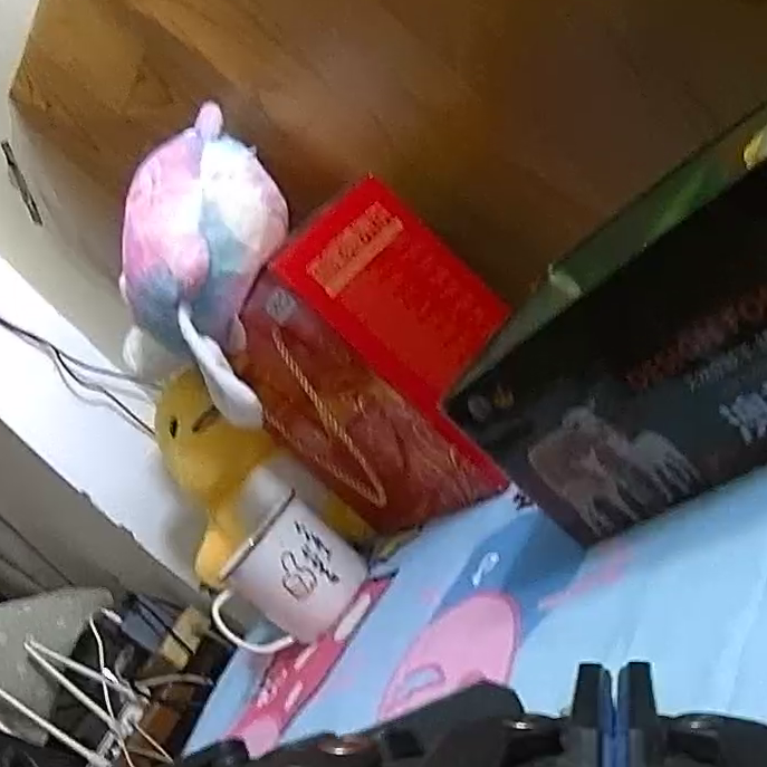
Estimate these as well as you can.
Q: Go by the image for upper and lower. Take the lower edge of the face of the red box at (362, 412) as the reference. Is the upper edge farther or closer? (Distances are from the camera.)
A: Closer.
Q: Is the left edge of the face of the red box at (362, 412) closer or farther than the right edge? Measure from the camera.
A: Farther.
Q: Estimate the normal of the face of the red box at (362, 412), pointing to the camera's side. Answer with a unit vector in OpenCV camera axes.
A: [-0.57, 0.66, -0.49]
